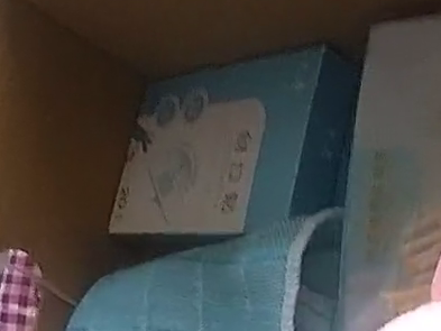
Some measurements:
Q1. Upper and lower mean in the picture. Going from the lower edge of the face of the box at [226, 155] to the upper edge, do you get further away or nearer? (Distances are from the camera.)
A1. further away

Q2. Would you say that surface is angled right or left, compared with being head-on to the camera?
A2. left

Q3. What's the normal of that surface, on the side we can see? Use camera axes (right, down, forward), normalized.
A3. x=-0.70, y=-0.35, z=-0.62

